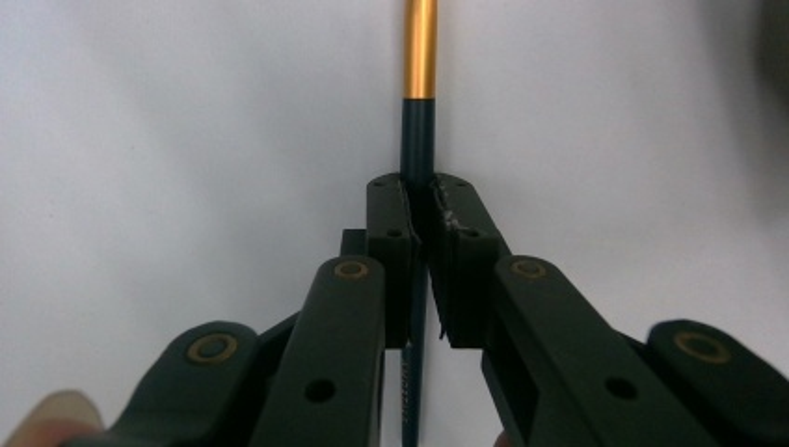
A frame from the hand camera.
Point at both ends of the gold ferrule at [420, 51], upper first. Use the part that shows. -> [421, 0] and [419, 97]
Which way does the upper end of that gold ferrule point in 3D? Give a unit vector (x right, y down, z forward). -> x=0.01, y=-0.96, z=-0.28
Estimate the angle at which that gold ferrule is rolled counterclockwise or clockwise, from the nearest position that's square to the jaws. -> 0 deg
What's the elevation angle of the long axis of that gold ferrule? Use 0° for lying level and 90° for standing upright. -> 2 deg
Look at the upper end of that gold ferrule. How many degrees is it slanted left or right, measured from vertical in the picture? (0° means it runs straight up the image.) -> 2 deg right
